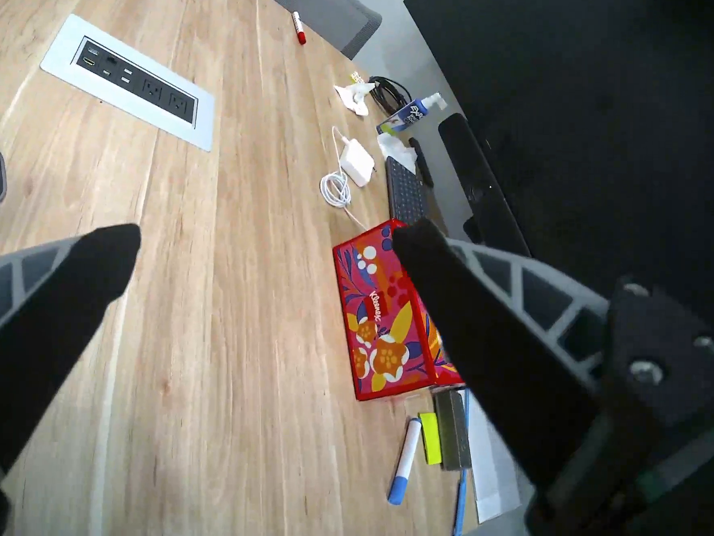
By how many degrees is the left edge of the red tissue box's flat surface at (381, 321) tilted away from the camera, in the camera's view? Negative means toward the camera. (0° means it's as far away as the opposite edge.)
32
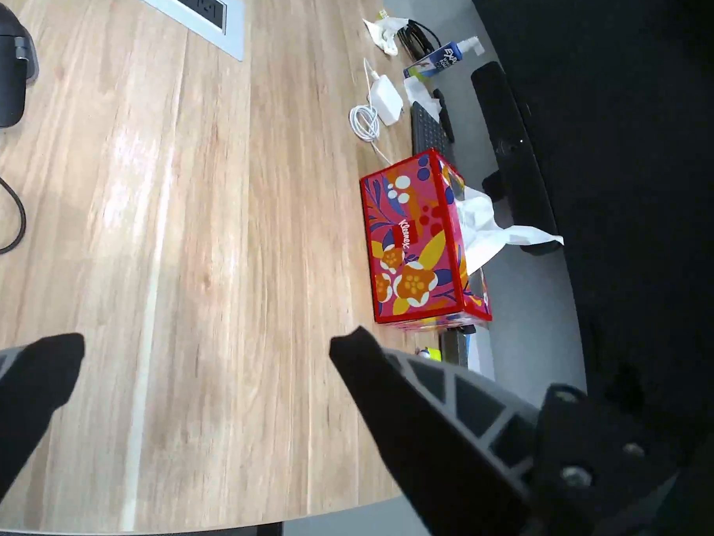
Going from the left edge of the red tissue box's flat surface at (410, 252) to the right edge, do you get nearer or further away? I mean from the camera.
nearer
